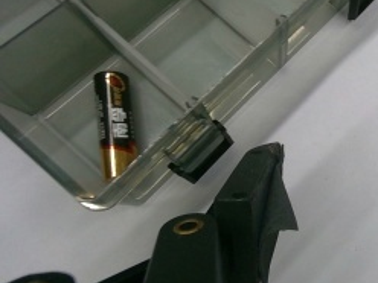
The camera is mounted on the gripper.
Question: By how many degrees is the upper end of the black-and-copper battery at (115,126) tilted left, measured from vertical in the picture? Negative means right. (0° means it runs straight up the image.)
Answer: 3

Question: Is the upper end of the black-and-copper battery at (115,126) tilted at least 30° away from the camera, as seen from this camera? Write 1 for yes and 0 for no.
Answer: 0

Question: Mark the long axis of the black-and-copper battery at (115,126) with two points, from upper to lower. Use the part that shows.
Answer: (112,71) and (118,179)

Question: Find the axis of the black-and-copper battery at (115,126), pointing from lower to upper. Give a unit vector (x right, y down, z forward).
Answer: (-0.08, -0.97, 0.24)

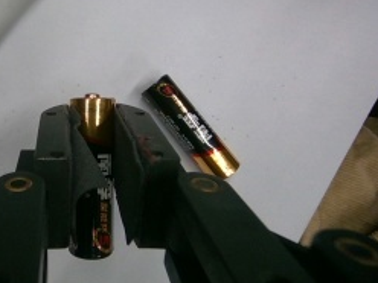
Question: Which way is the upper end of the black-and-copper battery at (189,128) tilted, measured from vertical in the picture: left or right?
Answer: Left

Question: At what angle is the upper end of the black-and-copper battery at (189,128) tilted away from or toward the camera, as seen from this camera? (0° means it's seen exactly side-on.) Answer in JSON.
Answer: {"direction": "toward", "degrees": 11}

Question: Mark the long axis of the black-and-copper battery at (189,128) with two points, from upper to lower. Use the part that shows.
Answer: (152,84) and (227,176)

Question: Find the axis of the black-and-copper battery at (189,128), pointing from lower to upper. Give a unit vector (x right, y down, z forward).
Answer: (-0.59, -0.78, -0.22)

